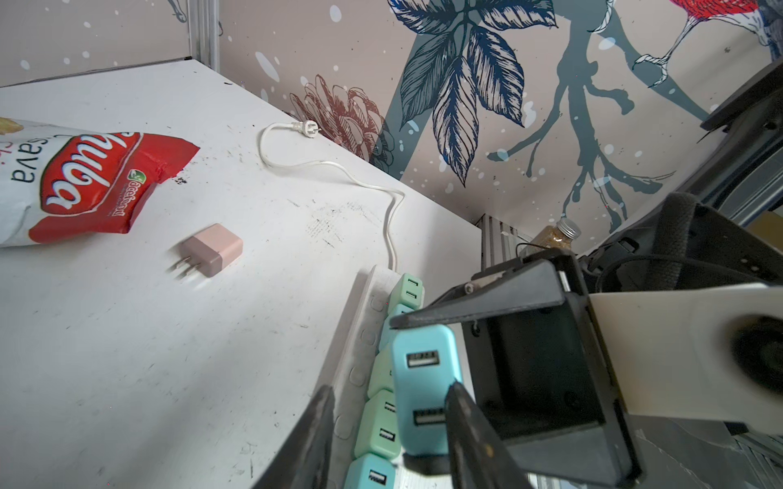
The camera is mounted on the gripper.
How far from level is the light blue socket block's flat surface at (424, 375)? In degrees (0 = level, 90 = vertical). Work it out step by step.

Normal (right, down, forward): [-0.19, -0.25, -0.95]
Up: [0.40, -0.65, -0.65]
Result: 45 degrees

